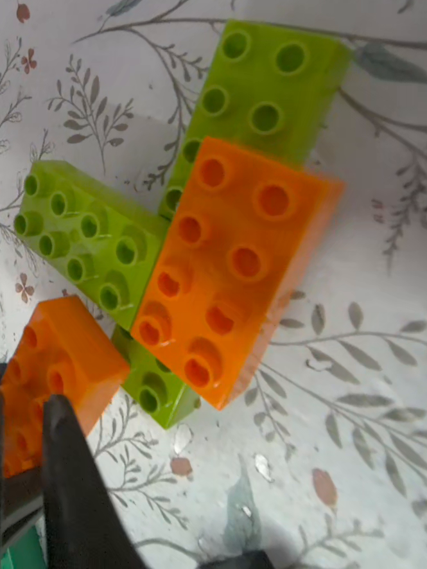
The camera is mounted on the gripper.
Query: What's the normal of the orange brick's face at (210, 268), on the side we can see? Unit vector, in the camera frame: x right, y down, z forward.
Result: (-0.40, 0.16, -0.90)
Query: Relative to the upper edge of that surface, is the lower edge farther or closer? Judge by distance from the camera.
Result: farther
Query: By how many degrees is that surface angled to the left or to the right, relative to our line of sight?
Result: to the left by 24 deg
